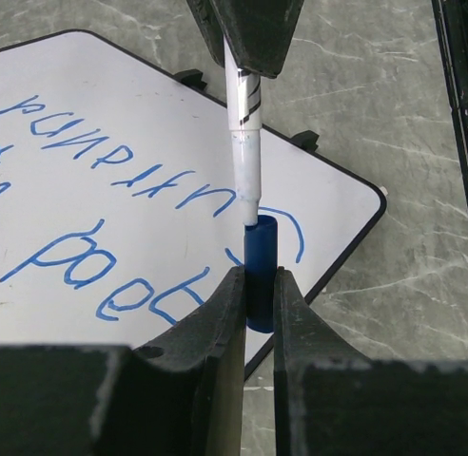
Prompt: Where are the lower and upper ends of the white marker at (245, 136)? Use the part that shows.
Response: (251, 225) and (239, 37)

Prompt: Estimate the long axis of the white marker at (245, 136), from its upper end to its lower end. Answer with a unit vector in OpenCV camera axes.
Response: x=0.08, y=0.94, z=0.33

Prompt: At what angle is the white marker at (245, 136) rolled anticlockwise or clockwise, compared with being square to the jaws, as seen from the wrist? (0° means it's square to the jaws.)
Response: 3° anticlockwise

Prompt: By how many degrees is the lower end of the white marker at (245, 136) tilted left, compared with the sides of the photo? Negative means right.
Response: -4

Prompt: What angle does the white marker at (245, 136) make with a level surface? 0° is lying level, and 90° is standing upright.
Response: 36°

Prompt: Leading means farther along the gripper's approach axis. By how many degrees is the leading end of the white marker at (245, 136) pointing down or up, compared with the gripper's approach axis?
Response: 59° up

